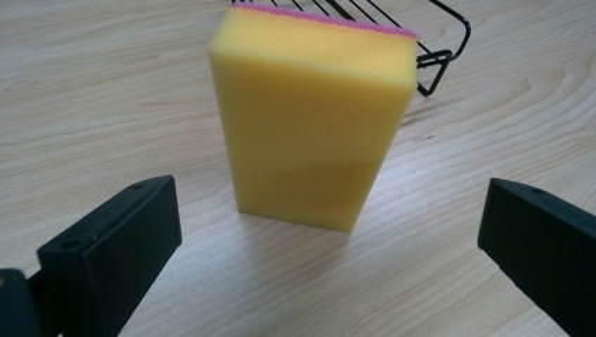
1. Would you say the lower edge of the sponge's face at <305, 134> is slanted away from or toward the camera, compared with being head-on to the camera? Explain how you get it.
Normal (right, down, forward): [-0.17, 0.77, -0.61]
Result: Away.
